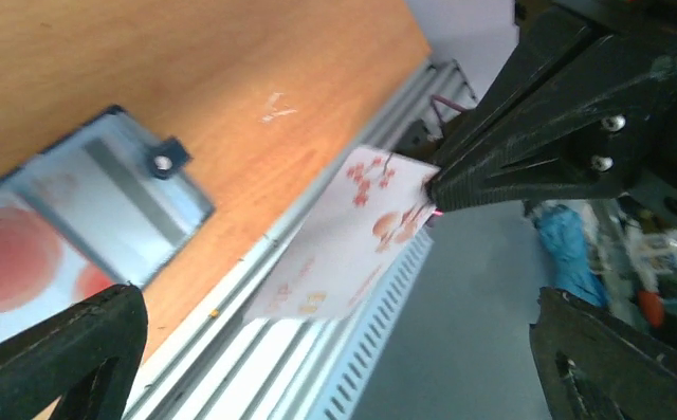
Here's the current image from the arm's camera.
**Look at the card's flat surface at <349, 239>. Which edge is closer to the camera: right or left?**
The left edge.

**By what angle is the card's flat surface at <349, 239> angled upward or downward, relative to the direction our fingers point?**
Downward by 12 deg.

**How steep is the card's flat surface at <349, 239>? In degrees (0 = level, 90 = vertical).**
54 deg.

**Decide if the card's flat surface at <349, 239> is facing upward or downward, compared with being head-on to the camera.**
Downward.

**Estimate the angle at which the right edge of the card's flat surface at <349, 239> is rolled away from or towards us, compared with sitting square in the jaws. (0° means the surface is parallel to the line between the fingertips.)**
Away from us by 24 deg.

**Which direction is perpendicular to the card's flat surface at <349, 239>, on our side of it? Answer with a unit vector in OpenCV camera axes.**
[0.39, 0.65, -0.65]

